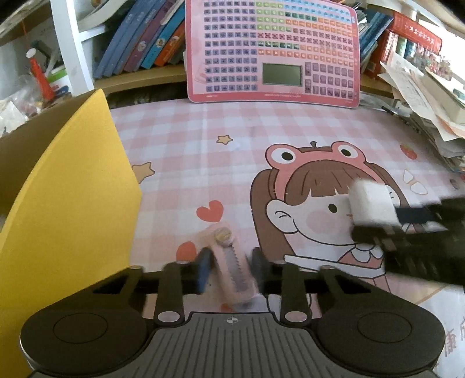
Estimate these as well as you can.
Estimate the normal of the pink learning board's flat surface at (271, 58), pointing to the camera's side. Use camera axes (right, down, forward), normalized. (0.05, 0.41, -0.91)
